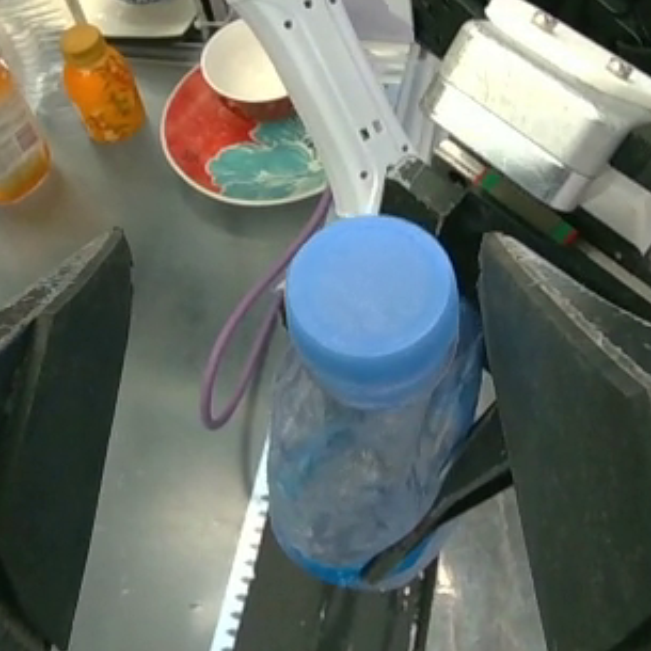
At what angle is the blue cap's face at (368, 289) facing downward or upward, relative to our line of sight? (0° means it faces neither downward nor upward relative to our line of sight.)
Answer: Up by 25 degrees.
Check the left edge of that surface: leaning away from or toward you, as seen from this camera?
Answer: Away.
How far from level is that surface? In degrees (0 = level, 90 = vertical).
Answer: 7 degrees.
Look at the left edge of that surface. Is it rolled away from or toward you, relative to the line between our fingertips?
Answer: Away.
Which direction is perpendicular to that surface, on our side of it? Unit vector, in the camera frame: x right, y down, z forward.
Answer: x=-0.17, y=-0.38, z=-0.91
